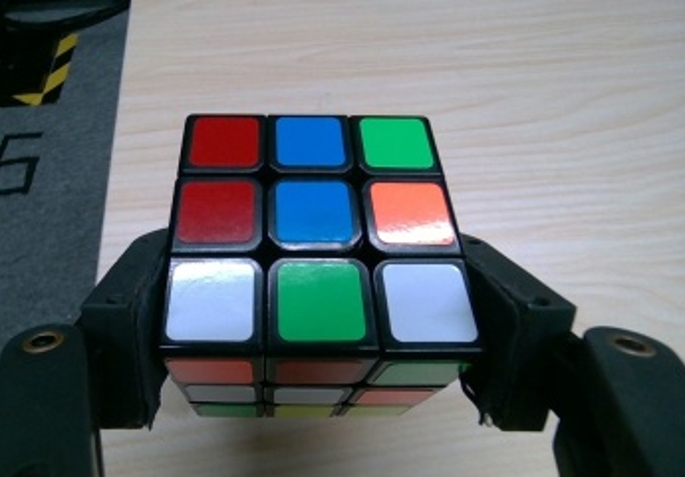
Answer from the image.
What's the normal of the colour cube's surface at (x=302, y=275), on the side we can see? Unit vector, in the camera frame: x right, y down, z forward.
[0.17, -0.47, -0.87]
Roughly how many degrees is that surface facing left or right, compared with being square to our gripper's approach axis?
Right by 1°
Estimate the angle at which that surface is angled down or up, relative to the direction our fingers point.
Up by 45°
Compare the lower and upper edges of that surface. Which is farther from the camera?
Upper
